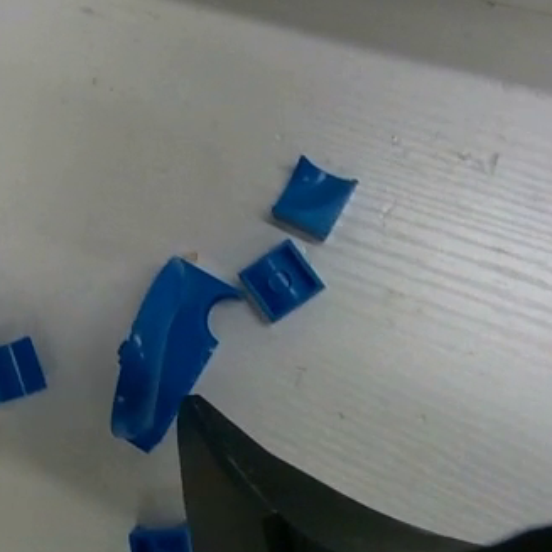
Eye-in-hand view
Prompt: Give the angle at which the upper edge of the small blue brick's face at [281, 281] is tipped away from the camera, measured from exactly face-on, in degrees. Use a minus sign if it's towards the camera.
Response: 5

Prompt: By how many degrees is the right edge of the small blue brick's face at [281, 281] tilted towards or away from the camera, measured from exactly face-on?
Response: Away by 3°

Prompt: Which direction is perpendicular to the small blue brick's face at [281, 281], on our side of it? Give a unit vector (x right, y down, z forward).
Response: x=0.05, y=-0.10, z=-0.99

